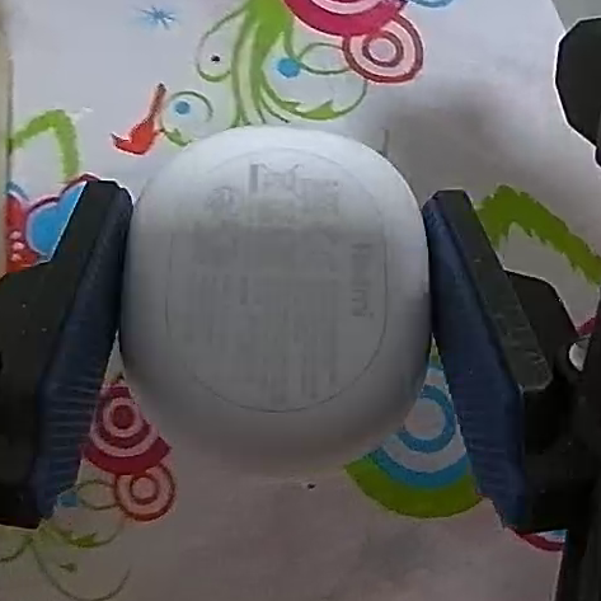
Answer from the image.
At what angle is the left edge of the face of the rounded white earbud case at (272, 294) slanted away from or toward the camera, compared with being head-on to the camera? 2 degrees away from the camera
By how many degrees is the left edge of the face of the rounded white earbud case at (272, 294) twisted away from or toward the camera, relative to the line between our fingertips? 3 degrees away from the camera
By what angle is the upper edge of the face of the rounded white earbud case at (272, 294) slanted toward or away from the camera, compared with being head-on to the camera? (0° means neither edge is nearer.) 14 degrees away from the camera
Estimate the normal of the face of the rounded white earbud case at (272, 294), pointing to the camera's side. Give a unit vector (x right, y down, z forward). x=0.00, y=-0.24, z=-0.97
